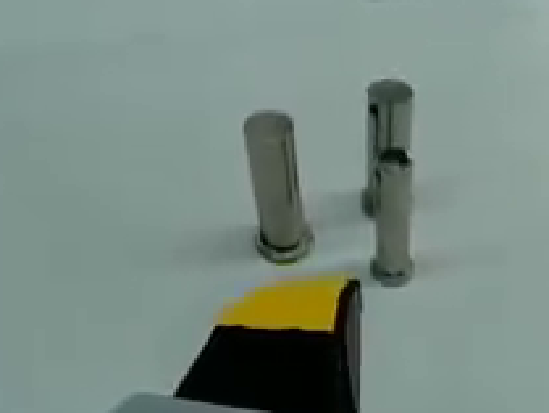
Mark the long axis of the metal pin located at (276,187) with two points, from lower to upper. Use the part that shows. (289,262) and (266,111)
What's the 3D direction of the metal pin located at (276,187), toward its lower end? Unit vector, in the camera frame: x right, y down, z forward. [0.11, 0.72, 0.68]
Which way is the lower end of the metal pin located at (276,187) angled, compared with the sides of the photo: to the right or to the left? Right
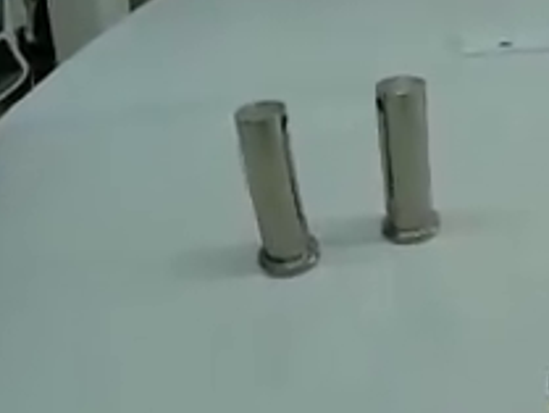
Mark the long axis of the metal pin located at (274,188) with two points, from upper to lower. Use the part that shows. (257,102) and (295,274)
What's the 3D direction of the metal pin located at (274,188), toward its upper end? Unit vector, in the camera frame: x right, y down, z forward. [-0.21, -0.85, -0.49]
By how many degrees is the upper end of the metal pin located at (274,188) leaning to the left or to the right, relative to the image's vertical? 12 degrees left
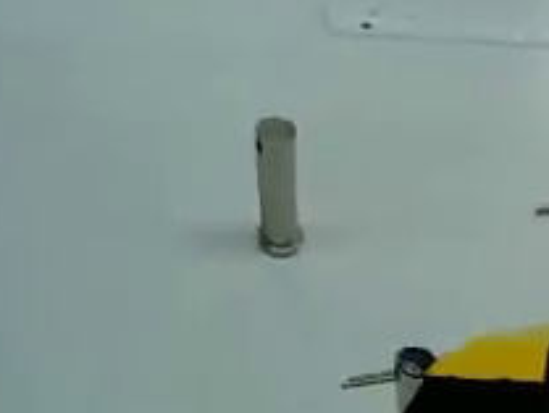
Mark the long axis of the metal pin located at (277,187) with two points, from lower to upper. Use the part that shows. (282,256) and (276,119)
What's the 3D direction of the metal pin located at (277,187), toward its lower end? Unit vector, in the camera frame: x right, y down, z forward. [0.03, 0.75, 0.66]
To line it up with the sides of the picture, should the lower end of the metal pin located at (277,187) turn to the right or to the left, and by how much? Turn it 3 degrees left
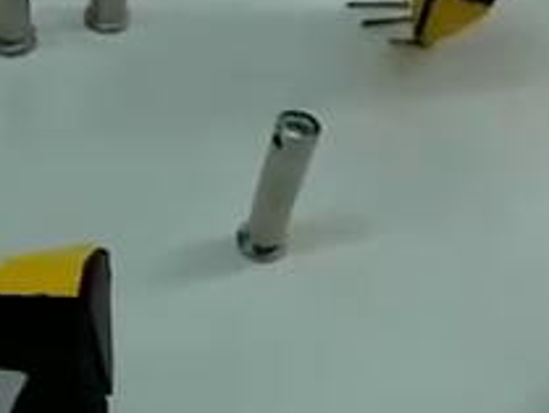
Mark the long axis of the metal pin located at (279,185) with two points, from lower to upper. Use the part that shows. (256,260) and (301,111)
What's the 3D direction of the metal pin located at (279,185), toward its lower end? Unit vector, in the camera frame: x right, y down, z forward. [-0.19, 0.61, 0.77]
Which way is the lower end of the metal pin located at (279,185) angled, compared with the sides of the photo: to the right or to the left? Left
